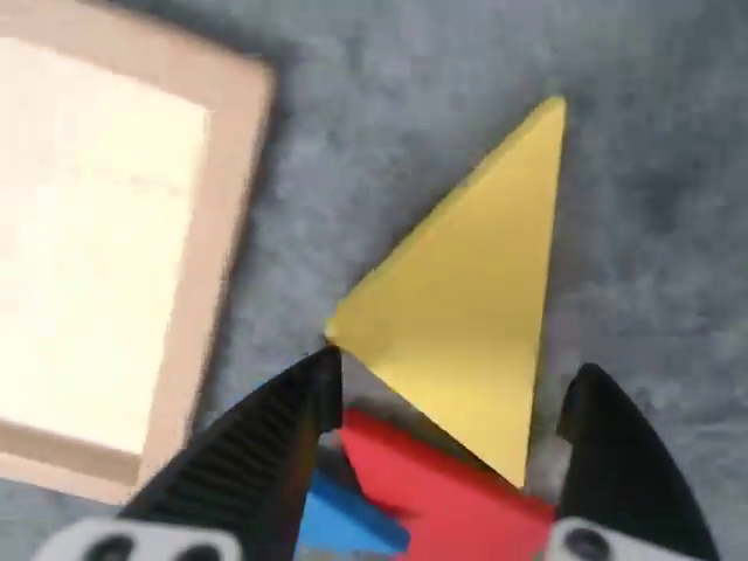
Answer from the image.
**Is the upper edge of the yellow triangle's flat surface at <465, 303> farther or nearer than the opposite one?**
nearer

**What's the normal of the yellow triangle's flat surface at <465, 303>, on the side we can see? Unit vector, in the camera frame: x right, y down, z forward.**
(-0.08, 0.43, -0.90)

